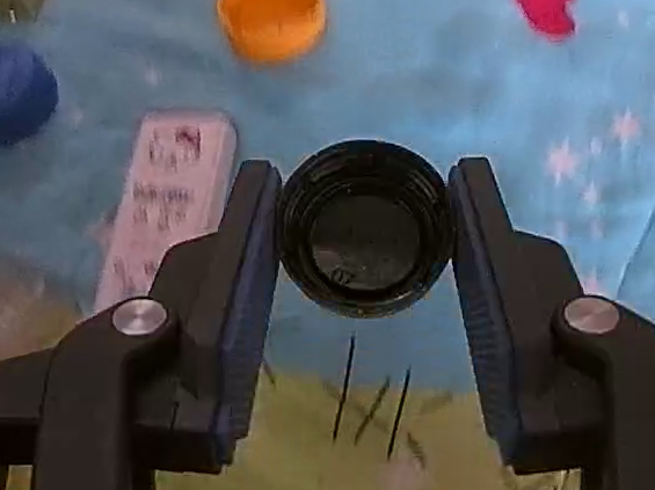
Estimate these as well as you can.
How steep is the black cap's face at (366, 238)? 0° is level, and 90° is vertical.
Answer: 24°
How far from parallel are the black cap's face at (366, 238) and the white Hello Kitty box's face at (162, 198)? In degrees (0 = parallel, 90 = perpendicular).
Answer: 25°
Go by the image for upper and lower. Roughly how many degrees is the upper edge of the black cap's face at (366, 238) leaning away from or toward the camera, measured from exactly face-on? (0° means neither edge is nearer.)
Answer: 2° toward
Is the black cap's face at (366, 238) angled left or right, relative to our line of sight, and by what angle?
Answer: 6° left
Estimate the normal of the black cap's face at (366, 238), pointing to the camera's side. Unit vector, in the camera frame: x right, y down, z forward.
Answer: [-0.15, 0.05, -0.99]
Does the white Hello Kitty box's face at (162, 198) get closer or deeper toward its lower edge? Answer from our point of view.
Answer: closer
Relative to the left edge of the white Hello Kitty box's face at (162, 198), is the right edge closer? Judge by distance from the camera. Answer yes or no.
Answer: yes
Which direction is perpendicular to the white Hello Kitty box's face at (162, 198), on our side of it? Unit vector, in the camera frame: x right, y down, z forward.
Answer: [-0.17, -0.37, -0.91]
